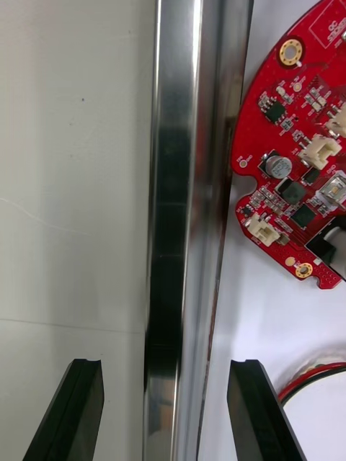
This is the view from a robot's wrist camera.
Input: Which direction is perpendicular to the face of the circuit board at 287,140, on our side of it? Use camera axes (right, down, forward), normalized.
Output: x=0.06, y=0.37, z=-0.93
